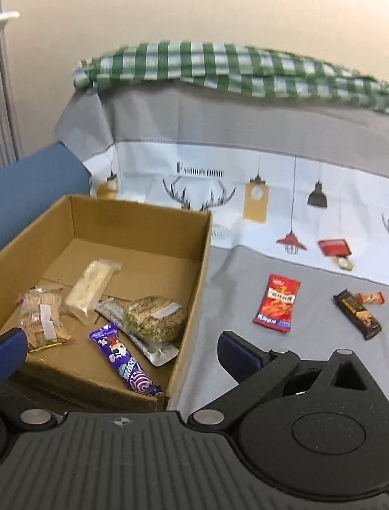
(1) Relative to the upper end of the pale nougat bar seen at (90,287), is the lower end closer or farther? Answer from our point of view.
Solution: Closer
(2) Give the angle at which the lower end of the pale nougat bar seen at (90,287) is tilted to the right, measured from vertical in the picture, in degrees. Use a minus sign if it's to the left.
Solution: -33
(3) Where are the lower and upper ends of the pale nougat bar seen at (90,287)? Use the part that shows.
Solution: (70,317) and (110,256)
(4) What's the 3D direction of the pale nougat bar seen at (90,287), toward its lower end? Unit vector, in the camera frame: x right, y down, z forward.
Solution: [-0.19, 0.60, -0.78]
